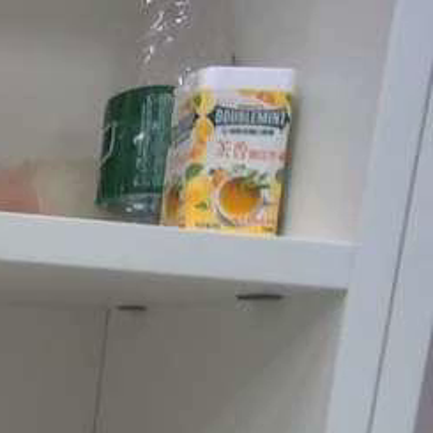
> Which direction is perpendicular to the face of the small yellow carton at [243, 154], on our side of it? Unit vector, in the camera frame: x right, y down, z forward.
x=0.35, y=-0.16, z=-0.92
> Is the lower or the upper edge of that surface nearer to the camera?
Lower
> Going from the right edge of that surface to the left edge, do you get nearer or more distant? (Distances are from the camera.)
Nearer
